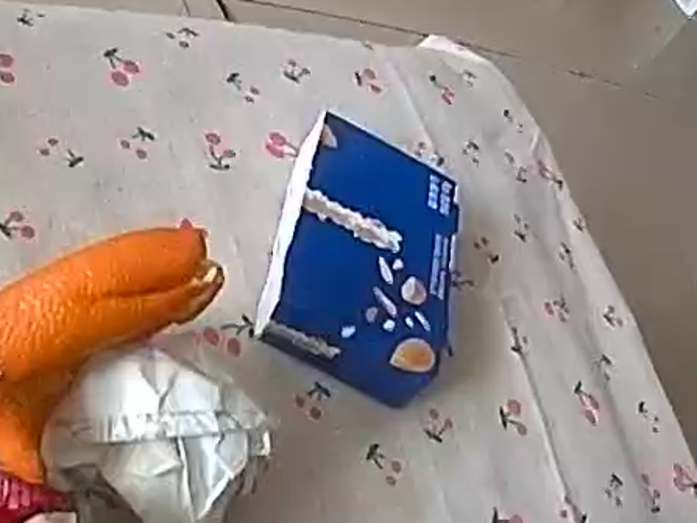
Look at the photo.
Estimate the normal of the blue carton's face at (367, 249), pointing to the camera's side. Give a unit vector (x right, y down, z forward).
[0.49, -0.54, -0.69]

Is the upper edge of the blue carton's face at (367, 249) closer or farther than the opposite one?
Farther.

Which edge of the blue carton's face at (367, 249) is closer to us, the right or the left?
The left edge.

